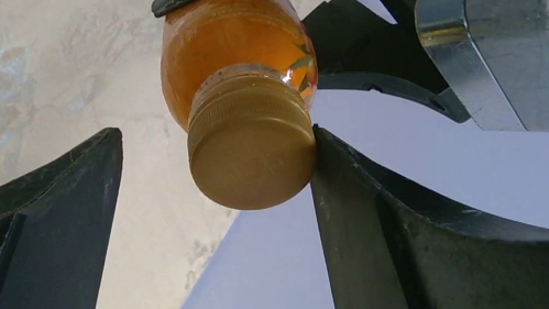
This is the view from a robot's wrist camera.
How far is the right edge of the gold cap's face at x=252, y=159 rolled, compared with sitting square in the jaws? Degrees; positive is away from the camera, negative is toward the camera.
1
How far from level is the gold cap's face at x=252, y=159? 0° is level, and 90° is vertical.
47°.
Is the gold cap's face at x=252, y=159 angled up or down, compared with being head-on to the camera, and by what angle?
39° down.
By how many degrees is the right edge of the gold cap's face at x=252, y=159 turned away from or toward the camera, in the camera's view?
6° away.
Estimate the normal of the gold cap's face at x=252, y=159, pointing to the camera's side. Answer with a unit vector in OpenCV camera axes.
(0.13, 0.61, -0.78)
